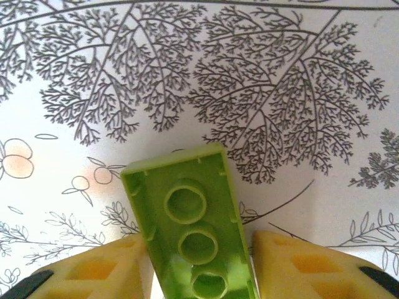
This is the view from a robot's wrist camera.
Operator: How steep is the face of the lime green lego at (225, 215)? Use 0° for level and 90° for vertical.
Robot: 3°
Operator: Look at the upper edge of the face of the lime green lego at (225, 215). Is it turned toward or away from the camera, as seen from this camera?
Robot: toward
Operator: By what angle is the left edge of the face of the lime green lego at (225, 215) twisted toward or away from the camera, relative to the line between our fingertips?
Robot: away by 3°
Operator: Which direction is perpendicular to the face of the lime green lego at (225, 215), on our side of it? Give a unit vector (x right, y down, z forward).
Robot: [-0.05, 0.31, -0.95]
